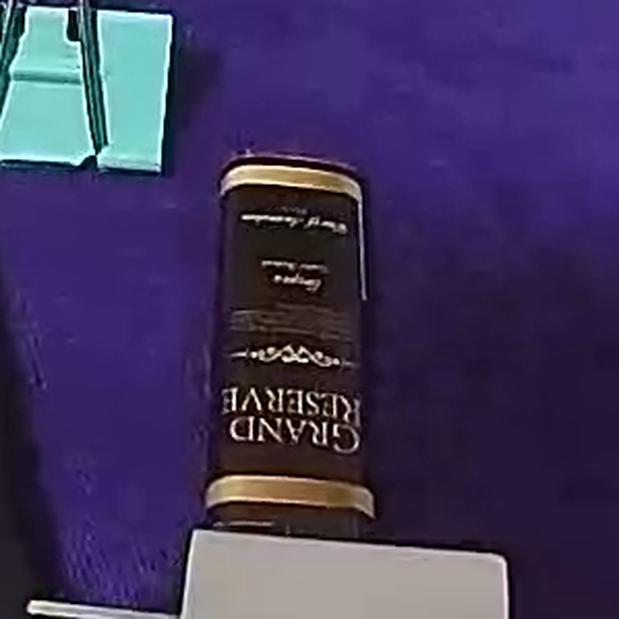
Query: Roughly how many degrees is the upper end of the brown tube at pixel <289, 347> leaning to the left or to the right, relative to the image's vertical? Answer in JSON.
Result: {"direction": "left", "degrees": 1}
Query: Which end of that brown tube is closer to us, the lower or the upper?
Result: lower
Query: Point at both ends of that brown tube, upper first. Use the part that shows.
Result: <284, 157> and <294, 538>
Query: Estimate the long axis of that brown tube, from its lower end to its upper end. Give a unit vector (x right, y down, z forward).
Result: [-0.03, -0.82, 0.57]
